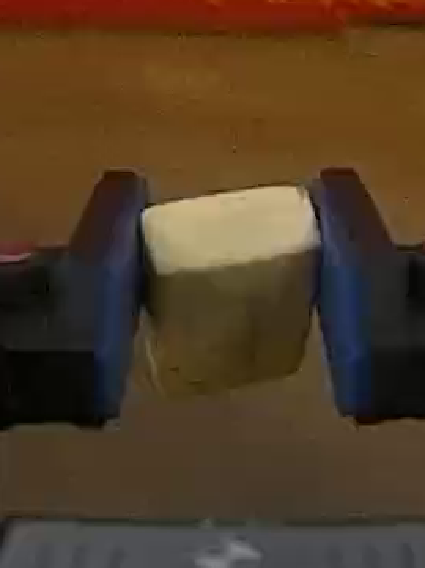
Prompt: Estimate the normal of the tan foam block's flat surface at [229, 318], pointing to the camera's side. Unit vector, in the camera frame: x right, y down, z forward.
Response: (0.19, 0.61, -0.77)

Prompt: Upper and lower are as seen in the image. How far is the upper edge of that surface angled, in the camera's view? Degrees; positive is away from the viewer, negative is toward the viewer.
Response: -40

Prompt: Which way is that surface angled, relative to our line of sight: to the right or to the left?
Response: To the right.

